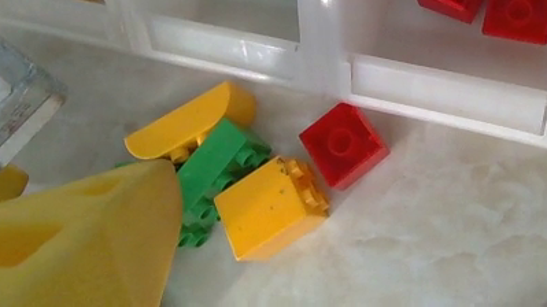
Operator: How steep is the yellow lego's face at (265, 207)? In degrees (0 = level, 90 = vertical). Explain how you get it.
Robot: Normal (right, down, forward): [-0.40, -0.15, -0.90]
Up: [-0.40, -0.16, -0.90]
Result: 0°
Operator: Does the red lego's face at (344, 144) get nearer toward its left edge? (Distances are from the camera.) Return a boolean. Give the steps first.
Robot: Normal (right, down, forward): [-0.44, -0.07, -0.90]
Result: False
